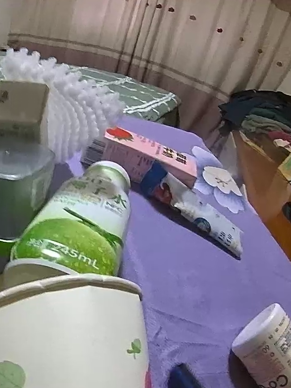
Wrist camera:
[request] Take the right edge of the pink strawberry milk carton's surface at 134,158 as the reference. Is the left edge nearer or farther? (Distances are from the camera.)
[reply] farther
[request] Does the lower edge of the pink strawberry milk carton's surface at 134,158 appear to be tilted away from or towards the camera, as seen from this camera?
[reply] away
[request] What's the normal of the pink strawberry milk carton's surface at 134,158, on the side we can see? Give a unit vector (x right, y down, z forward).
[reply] (-0.14, 0.42, -0.90)
